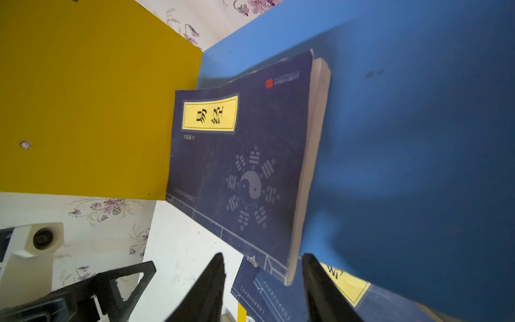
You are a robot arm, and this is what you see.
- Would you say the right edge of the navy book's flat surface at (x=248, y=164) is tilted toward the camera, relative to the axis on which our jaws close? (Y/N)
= Y
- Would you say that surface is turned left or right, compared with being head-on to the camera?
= left
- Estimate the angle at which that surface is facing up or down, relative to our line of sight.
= 7 degrees up
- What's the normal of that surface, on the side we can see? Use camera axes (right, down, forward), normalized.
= (-0.67, -0.10, -0.73)
